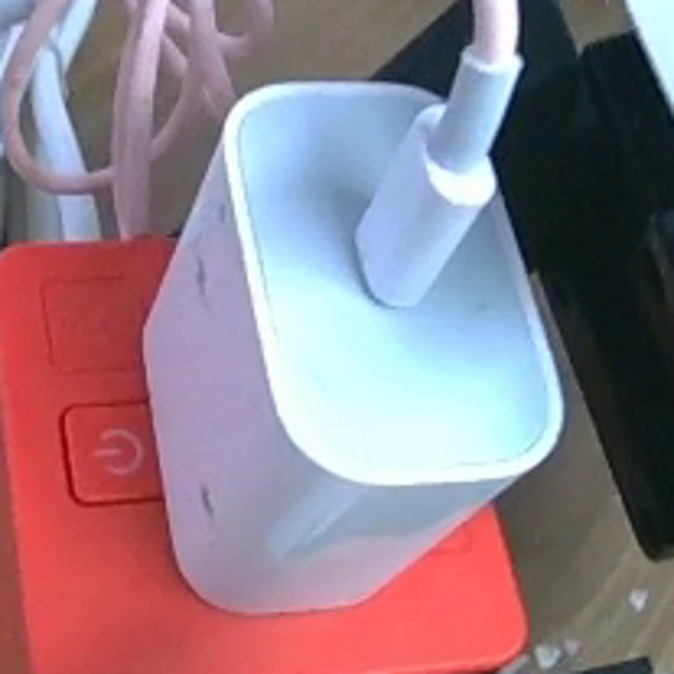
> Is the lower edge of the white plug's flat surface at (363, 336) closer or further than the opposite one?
closer
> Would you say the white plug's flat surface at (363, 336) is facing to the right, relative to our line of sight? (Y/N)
Y
